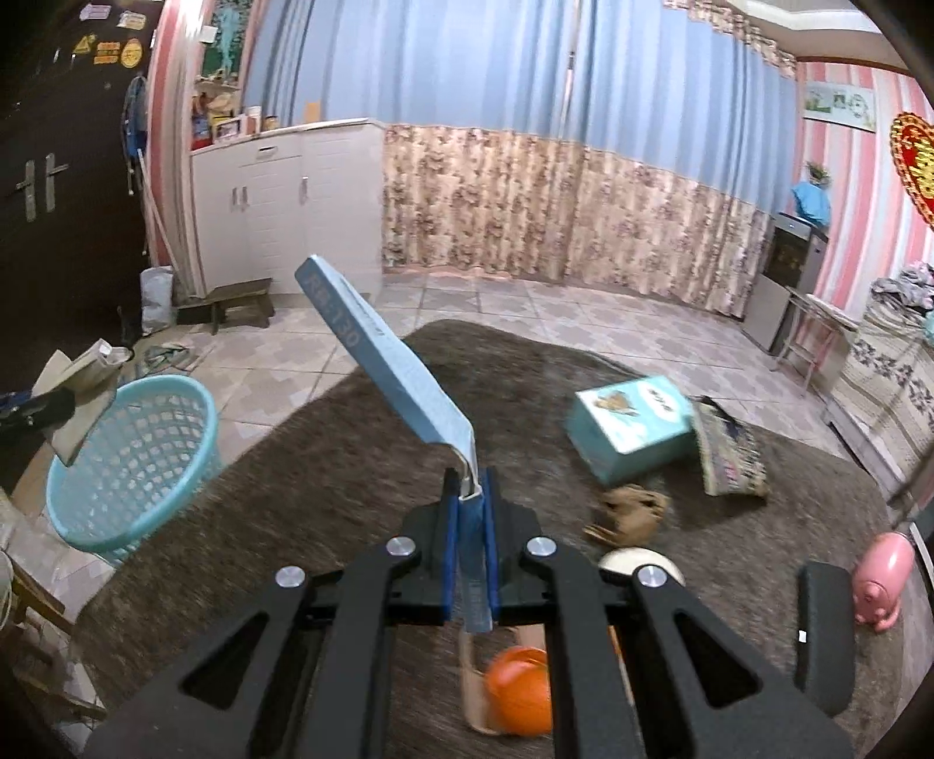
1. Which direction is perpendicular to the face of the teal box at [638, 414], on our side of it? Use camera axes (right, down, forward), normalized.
(0.03, -0.75, -0.66)
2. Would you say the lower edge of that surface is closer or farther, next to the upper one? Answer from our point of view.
Closer.
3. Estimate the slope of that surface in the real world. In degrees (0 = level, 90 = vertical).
5°.
